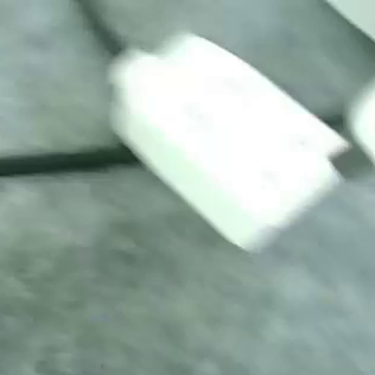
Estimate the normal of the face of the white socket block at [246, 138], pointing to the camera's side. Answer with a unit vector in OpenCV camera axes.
(0.21, -0.28, -0.94)

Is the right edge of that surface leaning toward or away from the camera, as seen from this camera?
away

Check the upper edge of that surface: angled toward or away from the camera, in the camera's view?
away

